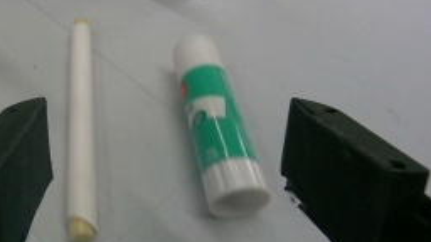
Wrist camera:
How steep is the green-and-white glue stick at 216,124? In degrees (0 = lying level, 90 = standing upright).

1°

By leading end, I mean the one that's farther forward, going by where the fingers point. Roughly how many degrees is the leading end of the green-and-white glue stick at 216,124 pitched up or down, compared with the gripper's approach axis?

31° up

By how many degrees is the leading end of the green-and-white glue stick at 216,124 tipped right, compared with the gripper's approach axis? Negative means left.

-4

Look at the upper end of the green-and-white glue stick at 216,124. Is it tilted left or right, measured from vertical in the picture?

Left

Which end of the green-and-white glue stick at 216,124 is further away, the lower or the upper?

Upper

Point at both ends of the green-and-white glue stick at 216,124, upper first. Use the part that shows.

191,36 and 241,215

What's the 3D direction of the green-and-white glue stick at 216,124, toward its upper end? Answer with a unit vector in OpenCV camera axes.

(-0.21, -0.77, 0.60)

